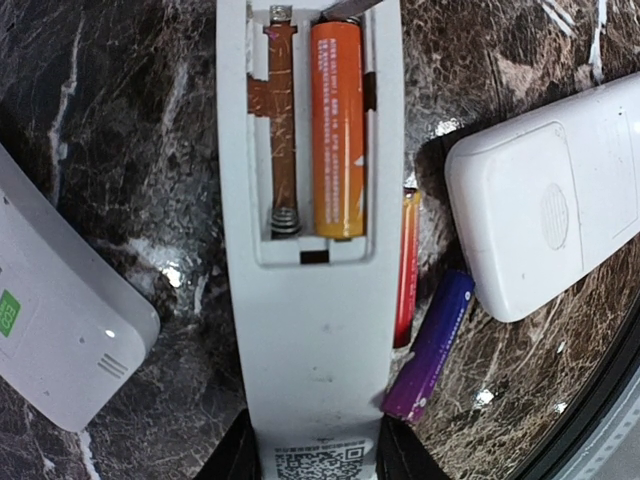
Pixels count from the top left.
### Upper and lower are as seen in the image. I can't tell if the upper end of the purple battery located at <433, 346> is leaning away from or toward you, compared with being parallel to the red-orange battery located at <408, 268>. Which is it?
Away from me.

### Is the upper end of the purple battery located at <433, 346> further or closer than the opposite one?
Further.

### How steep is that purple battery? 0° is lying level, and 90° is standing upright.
31°.

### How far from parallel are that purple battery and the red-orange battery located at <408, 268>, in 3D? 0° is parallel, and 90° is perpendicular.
47°.

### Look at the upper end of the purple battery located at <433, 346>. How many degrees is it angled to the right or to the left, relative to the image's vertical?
23° to the right.

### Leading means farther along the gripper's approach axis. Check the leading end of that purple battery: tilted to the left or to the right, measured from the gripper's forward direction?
To the right.

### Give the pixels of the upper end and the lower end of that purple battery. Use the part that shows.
<461, 272> and <399, 419>

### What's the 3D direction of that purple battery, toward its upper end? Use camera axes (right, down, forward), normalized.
[0.47, -0.78, 0.40]

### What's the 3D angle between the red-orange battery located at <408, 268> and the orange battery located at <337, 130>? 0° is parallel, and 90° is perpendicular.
4°.

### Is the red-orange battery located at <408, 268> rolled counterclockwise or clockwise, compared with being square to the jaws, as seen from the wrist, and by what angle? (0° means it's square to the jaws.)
1° clockwise.

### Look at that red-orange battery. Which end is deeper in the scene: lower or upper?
The lower end.

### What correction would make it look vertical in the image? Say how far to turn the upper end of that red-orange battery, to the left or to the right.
Turn it 4° to the left.

